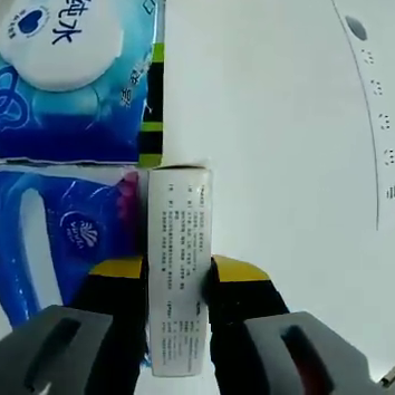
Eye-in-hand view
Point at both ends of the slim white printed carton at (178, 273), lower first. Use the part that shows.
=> (174, 377) and (181, 165)
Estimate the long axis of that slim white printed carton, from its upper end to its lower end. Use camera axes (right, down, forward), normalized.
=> [-0.02, 1.00, 0.02]
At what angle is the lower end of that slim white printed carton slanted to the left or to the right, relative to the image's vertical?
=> Left by 2°.
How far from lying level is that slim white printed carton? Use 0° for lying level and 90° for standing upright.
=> 3°.
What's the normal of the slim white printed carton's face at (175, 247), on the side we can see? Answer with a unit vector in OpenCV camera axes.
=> [0.19, 0.01, -0.98]
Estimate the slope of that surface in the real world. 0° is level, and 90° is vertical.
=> 4°.
